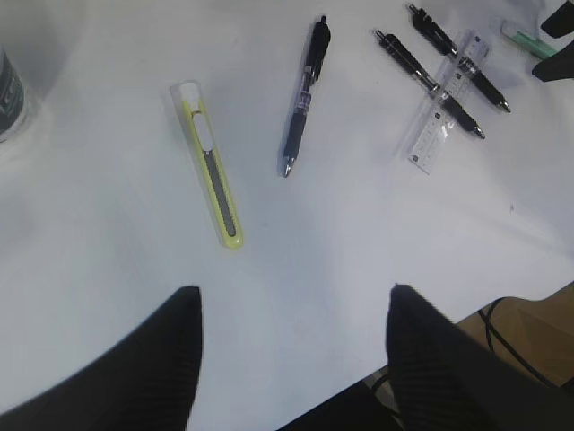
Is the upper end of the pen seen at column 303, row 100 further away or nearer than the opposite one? Further away.
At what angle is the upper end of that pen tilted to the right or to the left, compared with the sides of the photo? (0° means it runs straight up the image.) 15° right.
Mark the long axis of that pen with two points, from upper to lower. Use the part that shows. column 326, row 16 and column 283, row 176
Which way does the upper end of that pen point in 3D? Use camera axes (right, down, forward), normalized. x=0.25, y=-0.95, z=0.20
